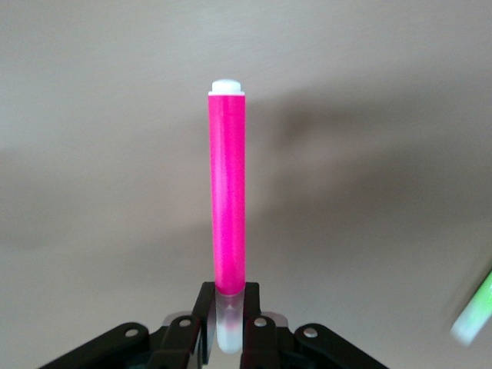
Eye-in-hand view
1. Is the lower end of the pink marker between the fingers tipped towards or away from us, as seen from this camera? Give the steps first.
Ends: lower (229, 295); upper (226, 81)
Axis, upper to lower (right, down, forward): x=0.00, y=0.98, z=0.22
Result: Away
